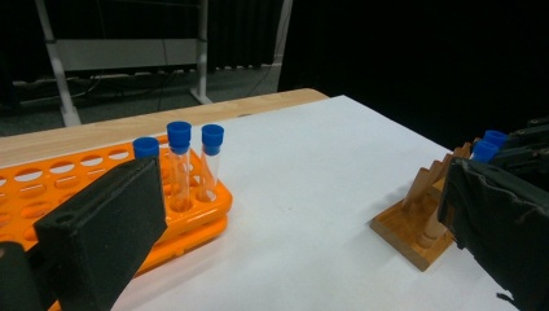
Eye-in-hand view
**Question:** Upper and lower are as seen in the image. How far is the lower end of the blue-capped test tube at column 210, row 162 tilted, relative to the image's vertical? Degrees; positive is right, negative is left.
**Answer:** -6

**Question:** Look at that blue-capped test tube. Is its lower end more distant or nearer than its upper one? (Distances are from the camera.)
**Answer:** more distant

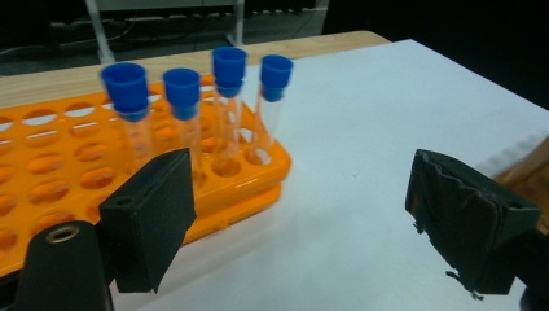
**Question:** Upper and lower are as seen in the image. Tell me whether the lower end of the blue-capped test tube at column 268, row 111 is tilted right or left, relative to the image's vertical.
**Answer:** left

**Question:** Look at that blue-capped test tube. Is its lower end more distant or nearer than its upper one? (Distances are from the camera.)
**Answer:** more distant

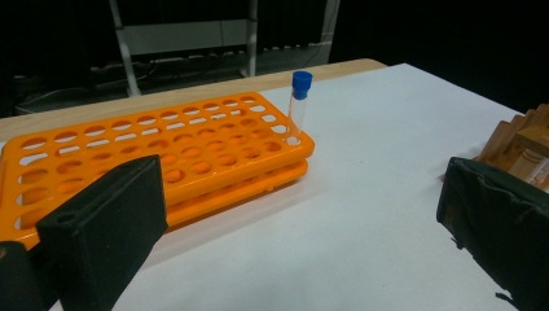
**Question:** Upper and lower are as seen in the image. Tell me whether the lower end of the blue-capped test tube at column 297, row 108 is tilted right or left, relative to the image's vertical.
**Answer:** left

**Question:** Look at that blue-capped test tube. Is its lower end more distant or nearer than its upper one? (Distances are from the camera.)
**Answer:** more distant

